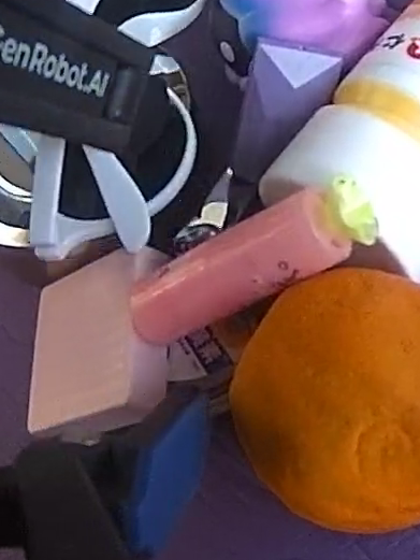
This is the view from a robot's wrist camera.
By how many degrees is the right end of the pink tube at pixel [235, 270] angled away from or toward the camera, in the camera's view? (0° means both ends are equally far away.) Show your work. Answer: Ends: right [339, 217]; left [131, 324]
Axis, left to right (right, down, forward): [0.79, -0.41, -0.45]
Result: 25 deg toward
